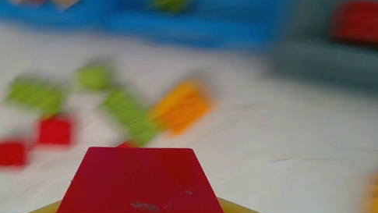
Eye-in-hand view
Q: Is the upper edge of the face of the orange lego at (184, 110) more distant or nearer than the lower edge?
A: nearer
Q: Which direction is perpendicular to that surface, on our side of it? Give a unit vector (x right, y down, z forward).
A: [0.26, 0.34, -0.90]
